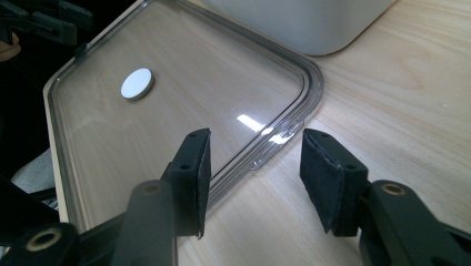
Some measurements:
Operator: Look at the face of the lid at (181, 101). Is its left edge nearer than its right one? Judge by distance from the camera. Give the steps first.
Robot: Normal (right, down, forward): (-0.39, -0.47, -0.79)
Result: No
